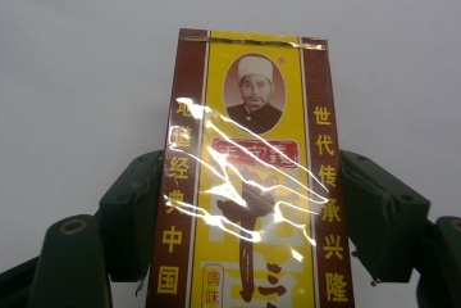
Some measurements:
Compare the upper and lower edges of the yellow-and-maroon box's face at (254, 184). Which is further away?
Upper

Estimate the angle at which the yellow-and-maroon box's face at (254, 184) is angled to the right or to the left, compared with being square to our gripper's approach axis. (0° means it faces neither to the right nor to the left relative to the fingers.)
2 degrees right

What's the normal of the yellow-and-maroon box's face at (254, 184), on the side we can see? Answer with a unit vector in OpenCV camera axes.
(0.05, -0.31, -0.95)

